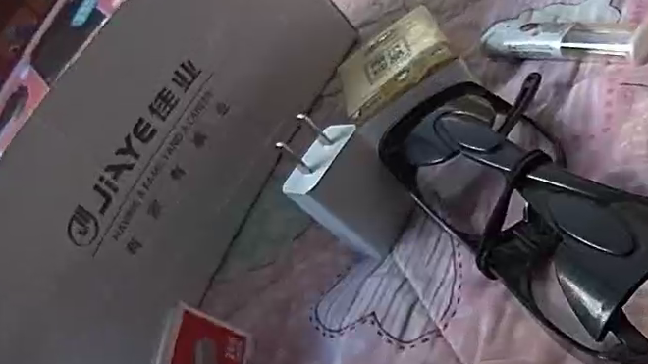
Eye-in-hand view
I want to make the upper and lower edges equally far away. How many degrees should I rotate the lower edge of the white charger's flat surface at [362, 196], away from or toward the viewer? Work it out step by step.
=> Normal (right, down, forward): (0.51, 0.03, -0.86)
Result: turn it 4 degrees toward the viewer
